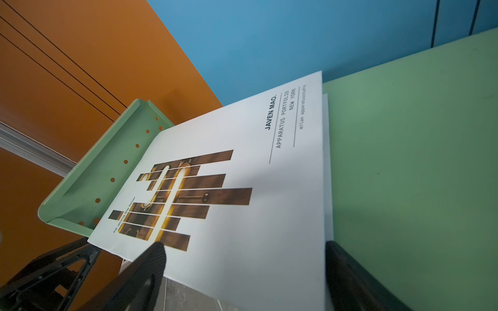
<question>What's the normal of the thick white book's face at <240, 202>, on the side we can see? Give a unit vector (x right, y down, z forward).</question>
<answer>(-0.47, -0.58, -0.66)</answer>
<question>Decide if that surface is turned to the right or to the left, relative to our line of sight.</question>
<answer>Left.</answer>
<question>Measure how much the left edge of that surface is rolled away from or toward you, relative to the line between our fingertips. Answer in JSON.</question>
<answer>{"direction": "away", "degrees": 30}</answer>
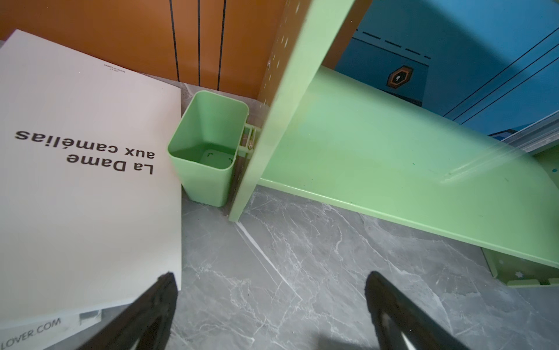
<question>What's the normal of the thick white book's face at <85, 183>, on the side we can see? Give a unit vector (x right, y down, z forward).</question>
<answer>(0.56, -0.55, -0.62)</answer>
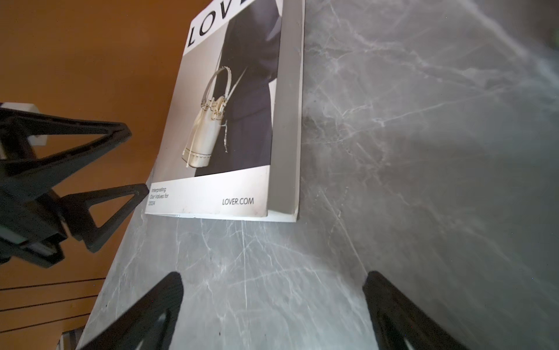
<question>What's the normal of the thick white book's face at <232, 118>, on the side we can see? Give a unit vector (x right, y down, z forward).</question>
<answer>(-0.54, -0.26, -0.80)</answer>
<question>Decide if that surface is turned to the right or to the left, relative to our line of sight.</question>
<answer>Left.</answer>
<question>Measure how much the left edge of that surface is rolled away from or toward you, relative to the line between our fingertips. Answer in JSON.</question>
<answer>{"direction": "away", "degrees": 35}</answer>
